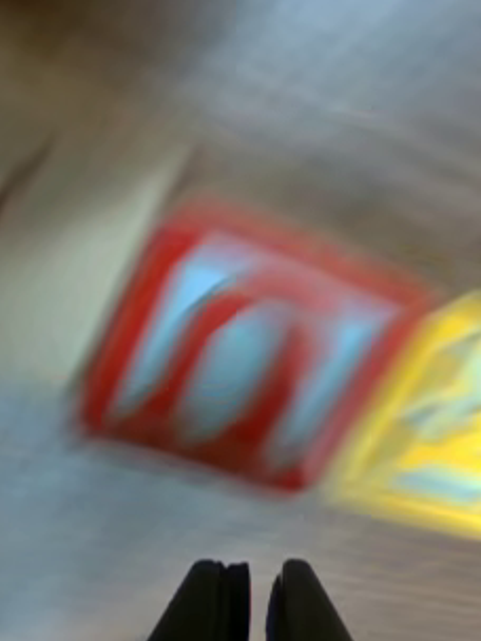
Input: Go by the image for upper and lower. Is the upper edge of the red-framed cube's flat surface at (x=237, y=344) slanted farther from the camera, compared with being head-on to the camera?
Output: No.
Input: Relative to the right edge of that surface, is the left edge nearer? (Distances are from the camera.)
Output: Yes.
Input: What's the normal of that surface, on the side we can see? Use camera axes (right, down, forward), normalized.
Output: x=0.13, y=0.47, z=-0.87
